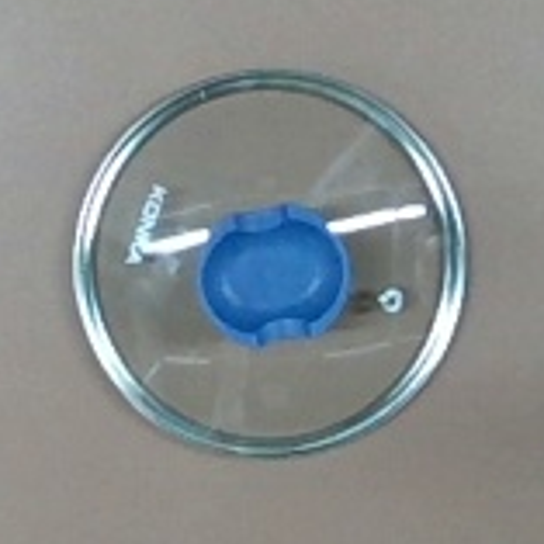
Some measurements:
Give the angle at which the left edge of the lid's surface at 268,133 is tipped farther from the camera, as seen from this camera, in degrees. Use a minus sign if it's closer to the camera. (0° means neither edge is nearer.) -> -3
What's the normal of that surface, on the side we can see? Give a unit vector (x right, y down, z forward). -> x=0.05, y=0.07, z=-1.00
